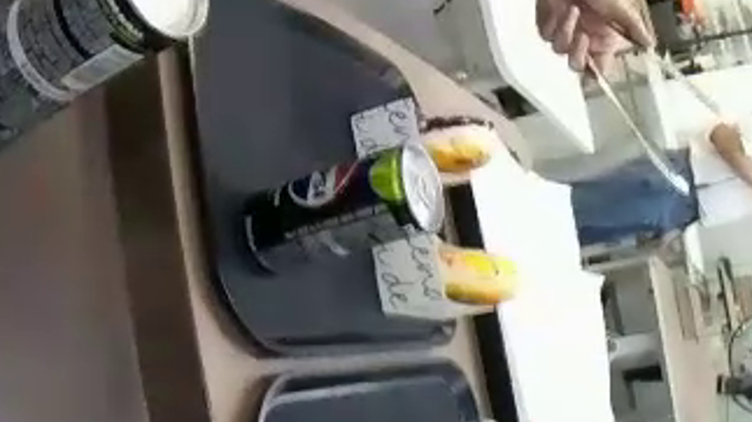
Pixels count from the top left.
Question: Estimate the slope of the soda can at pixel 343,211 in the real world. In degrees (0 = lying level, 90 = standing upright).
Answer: 82°

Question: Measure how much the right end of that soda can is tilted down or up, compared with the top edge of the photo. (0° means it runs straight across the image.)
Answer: 16° up

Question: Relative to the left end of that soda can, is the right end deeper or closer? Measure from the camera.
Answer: Closer

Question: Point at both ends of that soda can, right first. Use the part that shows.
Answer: 441,185 and 246,240

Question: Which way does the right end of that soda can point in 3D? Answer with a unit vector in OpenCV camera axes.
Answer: [0.80, -0.21, -0.56]

